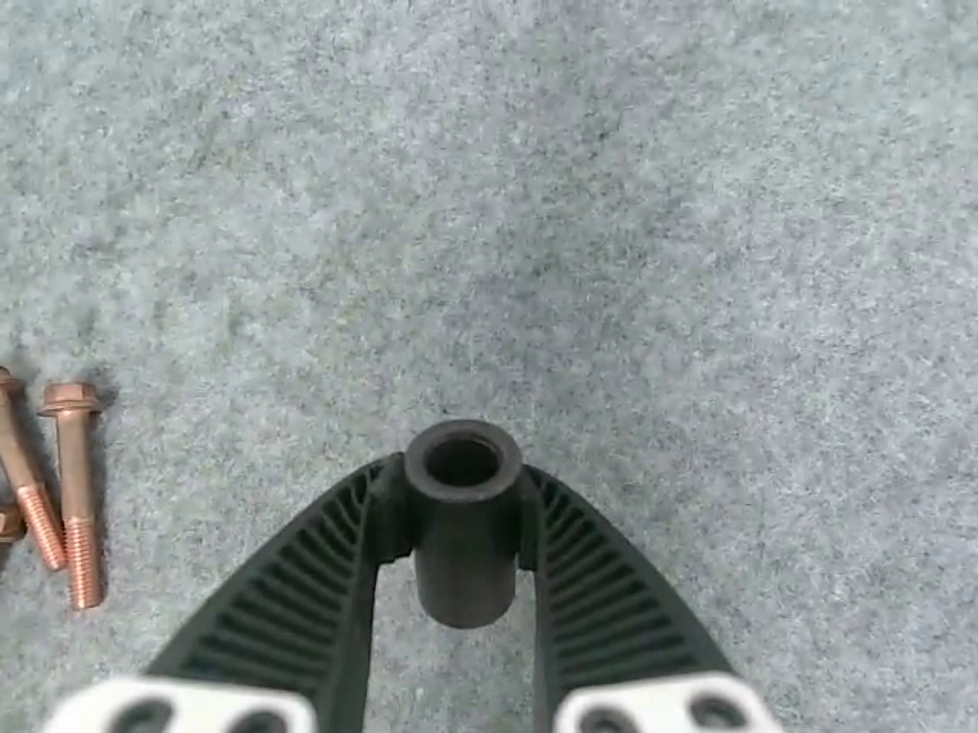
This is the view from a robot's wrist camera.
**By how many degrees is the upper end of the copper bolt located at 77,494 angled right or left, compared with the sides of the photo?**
5° left

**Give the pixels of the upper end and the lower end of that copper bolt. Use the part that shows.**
68,383 and 87,608

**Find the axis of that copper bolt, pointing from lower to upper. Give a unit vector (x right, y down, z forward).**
x=-0.16, y=-0.98, z=0.13

